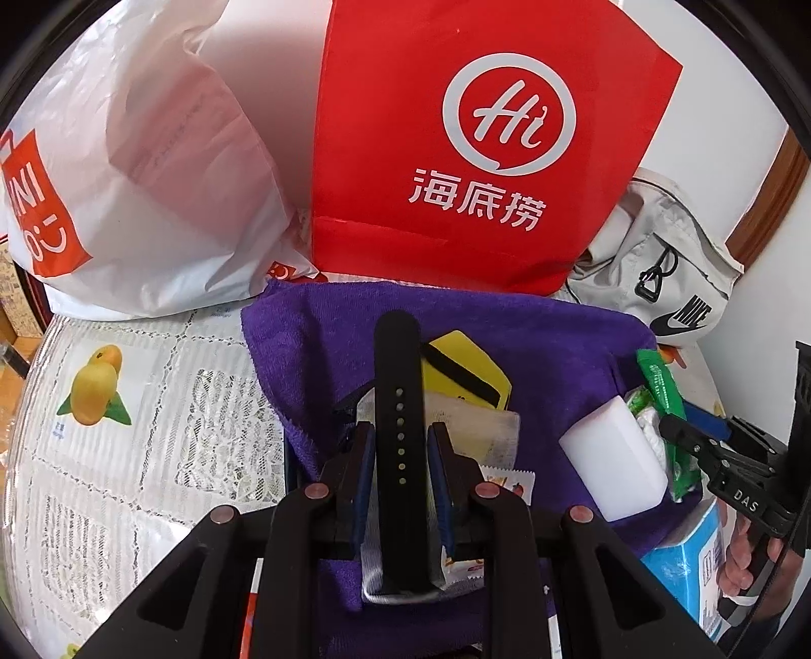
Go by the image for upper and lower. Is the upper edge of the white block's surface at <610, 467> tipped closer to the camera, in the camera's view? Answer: Yep
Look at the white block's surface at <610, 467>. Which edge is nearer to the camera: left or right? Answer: Right
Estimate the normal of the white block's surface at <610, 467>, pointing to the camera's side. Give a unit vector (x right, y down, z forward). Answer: x=-0.78, y=0.22, z=-0.59
